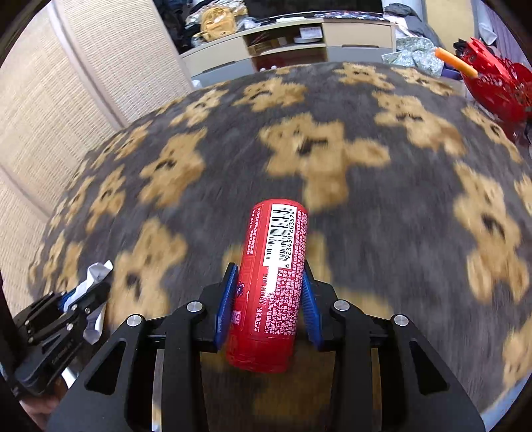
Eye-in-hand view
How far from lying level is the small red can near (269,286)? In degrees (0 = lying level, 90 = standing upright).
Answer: 5°
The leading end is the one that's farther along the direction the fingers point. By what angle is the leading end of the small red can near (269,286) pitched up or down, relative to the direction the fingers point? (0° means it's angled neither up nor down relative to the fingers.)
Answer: up by 50°
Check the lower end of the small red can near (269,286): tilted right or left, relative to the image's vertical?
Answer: left
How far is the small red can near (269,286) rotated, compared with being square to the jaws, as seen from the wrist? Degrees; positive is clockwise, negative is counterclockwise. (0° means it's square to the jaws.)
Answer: 12
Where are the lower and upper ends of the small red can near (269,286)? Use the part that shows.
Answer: (254,371) and (283,199)
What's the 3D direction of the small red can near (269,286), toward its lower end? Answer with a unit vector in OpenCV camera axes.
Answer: x=-0.16, y=0.89, z=-0.43
